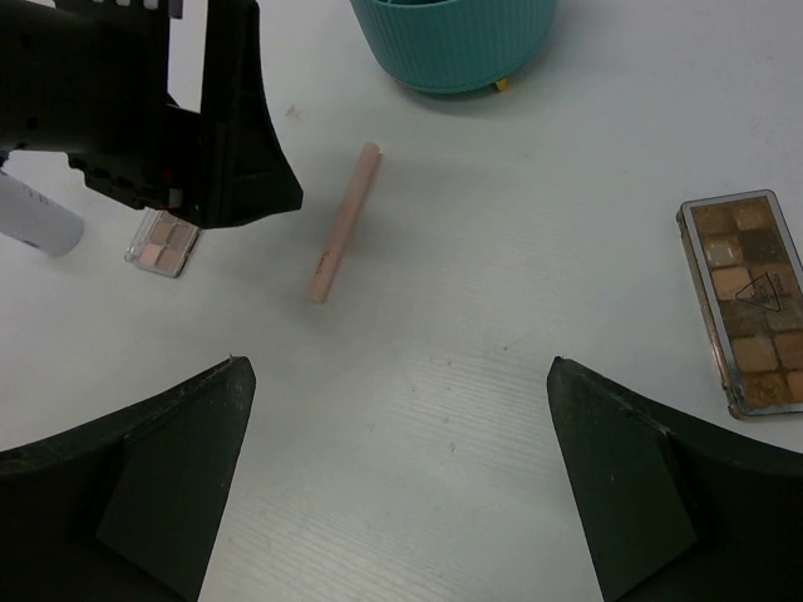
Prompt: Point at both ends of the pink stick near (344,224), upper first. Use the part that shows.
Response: (375,143) and (314,302)

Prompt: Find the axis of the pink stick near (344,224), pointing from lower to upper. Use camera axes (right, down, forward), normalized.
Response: [0.30, -0.91, 0.27]

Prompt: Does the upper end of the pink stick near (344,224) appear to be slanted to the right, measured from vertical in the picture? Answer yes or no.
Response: yes

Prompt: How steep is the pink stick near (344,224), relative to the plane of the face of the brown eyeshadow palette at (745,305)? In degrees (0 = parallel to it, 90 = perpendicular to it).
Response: 1 degree

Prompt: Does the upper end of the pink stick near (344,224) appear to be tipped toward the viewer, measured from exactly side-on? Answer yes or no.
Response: no

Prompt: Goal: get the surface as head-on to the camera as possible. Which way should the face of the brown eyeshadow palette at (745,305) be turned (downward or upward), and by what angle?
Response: turn it downward by 20 degrees

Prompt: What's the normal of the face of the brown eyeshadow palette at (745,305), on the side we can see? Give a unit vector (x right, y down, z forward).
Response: [-0.24, -0.33, -0.91]

